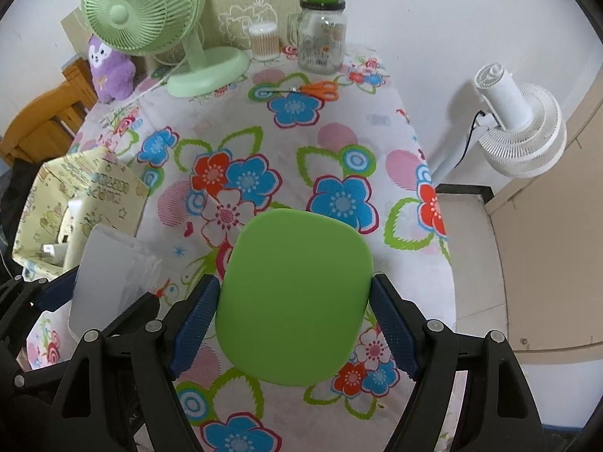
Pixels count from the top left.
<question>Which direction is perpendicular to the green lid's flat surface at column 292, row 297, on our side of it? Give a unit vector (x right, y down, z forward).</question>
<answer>[0.01, -0.25, -0.97]</answer>
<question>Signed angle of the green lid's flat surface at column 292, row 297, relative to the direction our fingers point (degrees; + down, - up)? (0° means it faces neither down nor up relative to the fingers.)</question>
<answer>-31</answer>
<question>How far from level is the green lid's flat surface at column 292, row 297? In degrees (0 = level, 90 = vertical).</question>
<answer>7 degrees</answer>
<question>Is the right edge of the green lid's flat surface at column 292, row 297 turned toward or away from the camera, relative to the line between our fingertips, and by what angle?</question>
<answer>toward by 1 degree</answer>
